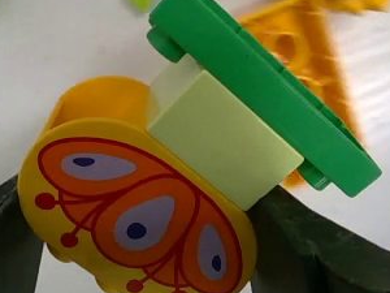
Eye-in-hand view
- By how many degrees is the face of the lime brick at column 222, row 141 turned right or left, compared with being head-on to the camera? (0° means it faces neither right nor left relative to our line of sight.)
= 4° right.
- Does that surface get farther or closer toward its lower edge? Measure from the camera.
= Farther.
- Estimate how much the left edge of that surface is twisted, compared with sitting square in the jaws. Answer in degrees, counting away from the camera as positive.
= 3
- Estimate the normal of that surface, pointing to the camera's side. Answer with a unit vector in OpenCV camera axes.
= [0.01, 0.43, -0.90]
